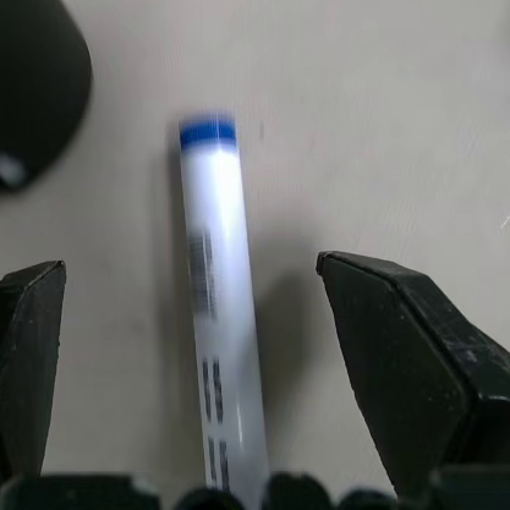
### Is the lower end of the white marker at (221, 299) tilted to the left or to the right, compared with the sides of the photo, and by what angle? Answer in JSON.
{"direction": "right", "degrees": 6}

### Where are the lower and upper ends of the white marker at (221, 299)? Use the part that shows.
(241, 509) and (202, 114)

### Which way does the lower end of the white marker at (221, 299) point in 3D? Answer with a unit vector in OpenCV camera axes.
[0.11, 0.99, -0.12]

